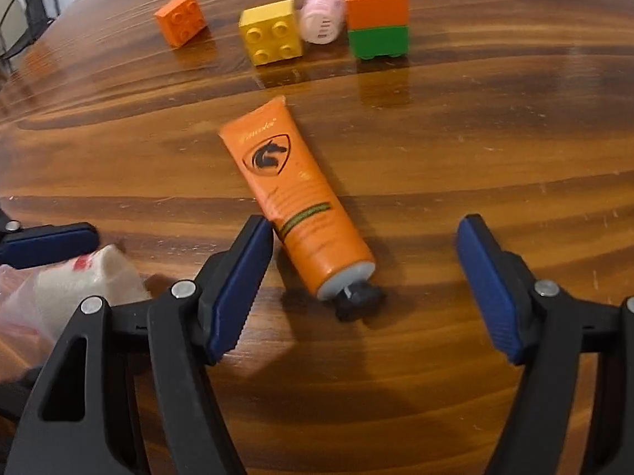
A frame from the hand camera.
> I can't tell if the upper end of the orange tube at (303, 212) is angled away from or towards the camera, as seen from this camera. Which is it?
away from the camera
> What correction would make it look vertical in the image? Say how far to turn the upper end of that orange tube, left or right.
turn it right by 30 degrees
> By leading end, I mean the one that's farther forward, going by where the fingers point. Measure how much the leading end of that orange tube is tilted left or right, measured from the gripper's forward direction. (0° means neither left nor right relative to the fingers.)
left by 36 degrees
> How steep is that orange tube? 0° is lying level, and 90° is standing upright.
2 degrees
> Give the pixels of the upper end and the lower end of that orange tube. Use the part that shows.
(248, 110) and (365, 310)
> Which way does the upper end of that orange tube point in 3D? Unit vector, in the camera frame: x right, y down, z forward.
[-0.45, -0.77, 0.45]
